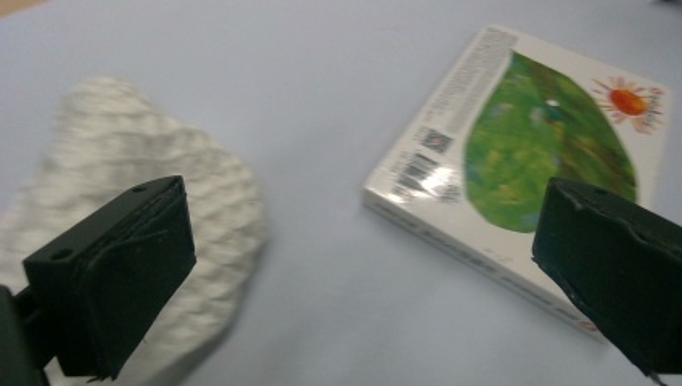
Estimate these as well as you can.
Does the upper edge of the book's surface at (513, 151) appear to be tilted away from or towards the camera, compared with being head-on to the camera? away
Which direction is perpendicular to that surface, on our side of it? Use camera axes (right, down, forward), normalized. [0.04, -0.52, -0.85]
